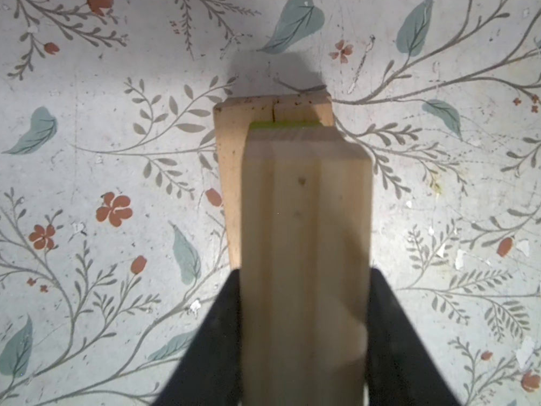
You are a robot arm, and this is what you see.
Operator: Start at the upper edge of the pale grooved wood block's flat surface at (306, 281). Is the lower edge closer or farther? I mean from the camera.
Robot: Farther.
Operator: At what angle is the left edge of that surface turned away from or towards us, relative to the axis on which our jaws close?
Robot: Towards us by 1 degree.
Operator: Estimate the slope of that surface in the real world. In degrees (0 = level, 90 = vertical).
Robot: 8 degrees.
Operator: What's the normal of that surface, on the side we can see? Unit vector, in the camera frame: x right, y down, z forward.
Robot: [-0.06, 0.27, -0.96]
